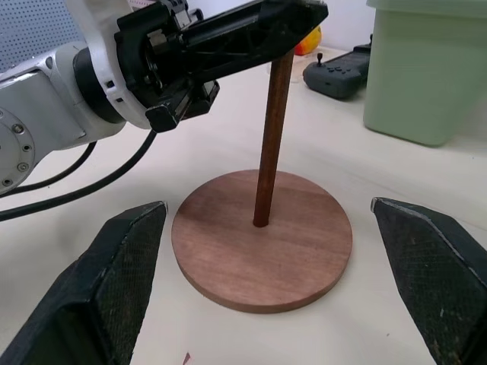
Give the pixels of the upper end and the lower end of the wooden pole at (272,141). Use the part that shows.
(284,49) and (260,227)

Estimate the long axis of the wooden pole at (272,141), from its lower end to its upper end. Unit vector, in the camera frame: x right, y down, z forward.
x=0.04, y=-0.71, z=-0.70

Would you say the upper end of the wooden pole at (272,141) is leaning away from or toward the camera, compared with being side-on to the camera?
Toward

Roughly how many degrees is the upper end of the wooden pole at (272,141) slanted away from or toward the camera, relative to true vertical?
Toward by 4 deg

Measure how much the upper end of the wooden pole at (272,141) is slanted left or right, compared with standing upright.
Right by 3 deg

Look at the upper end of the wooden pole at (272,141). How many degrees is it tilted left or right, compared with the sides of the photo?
Right by 8 deg

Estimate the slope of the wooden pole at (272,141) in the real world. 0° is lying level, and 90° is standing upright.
85 deg

